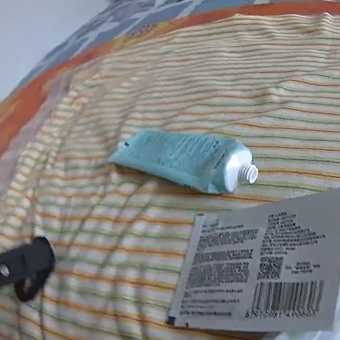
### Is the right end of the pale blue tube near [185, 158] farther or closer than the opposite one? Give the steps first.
Ends: right [257, 175]; left [112, 146]
Axis, left to right (right, down, forward): x=0.67, y=0.17, z=-0.73
Result: Closer.

